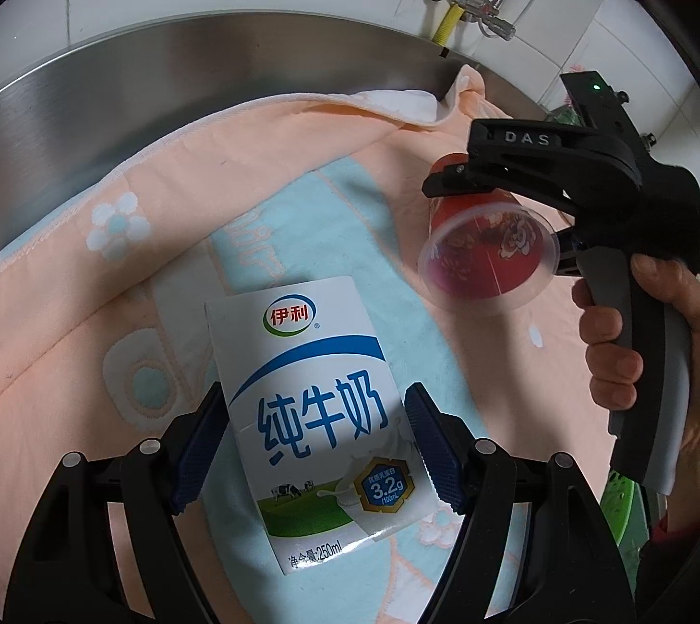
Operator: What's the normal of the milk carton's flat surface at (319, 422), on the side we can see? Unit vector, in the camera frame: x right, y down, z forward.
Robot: [0.25, -0.39, -0.88]
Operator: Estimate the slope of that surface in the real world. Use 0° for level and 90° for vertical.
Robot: 5 degrees
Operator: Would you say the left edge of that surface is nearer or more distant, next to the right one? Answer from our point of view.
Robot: nearer
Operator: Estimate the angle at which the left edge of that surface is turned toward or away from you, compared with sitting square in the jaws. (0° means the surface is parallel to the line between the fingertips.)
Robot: toward by 8 degrees
